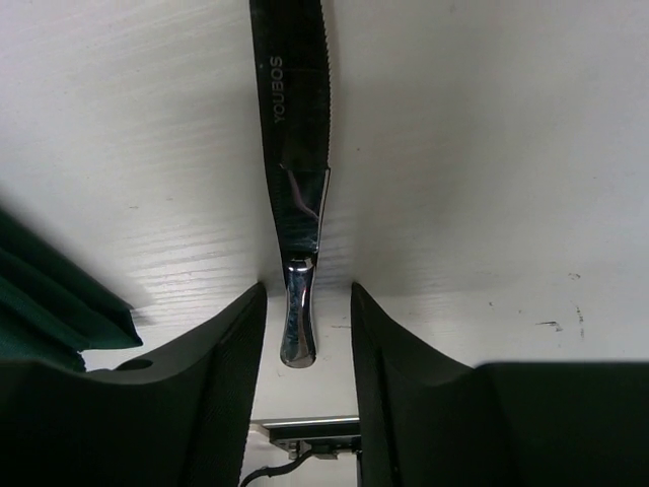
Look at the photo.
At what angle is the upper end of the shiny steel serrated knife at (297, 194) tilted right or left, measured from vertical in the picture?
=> Left by 2 degrees.
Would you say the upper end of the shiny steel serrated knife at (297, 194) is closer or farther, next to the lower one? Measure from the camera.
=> Closer.
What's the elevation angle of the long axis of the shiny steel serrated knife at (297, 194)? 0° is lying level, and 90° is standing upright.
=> 2 degrees.
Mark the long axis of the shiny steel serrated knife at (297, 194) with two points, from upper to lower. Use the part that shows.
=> (292, 0) and (302, 367)
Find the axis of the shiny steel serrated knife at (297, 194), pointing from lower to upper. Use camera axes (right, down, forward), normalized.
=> [0.03, -0.64, -0.77]
